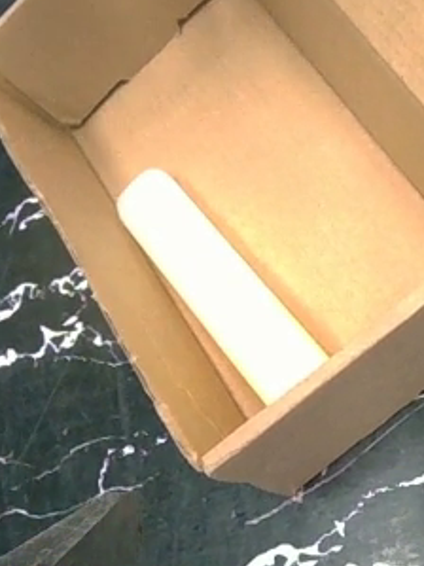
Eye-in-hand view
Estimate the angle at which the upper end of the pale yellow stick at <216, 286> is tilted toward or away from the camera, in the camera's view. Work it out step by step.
Ends: upper <129, 183>; lower <298, 383>
Axis, lower to upper (right, down, forward): [-0.51, -0.61, 0.61]
Result: 38 degrees away
